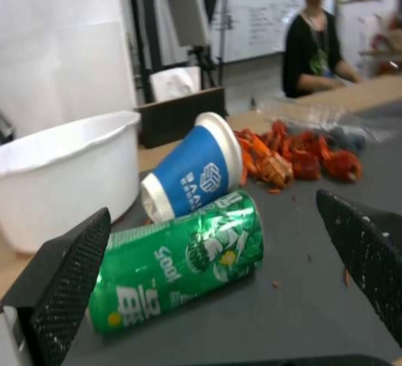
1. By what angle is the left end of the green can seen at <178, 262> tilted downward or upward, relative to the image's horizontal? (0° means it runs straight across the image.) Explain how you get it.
Ends: left <87, 301>; right <262, 226>
Result: 23 deg downward
